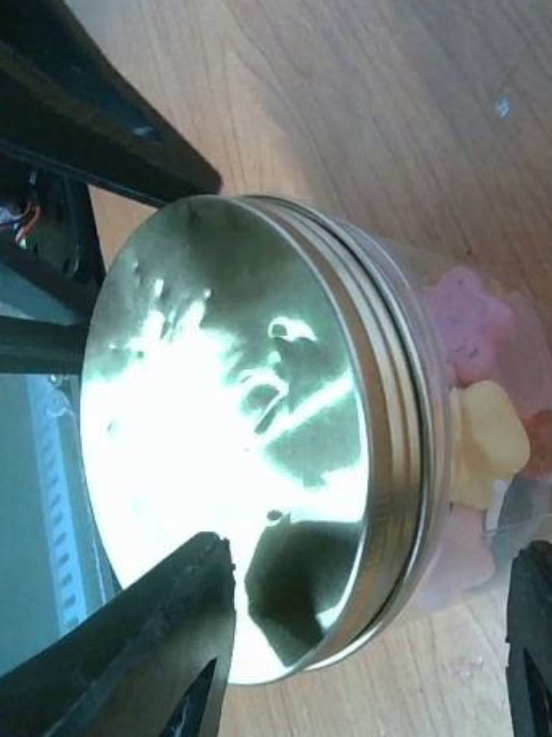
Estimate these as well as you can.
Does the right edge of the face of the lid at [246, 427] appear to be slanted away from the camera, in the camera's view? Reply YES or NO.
NO
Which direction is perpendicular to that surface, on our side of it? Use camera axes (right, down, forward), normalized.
(-0.74, 0.01, -0.67)
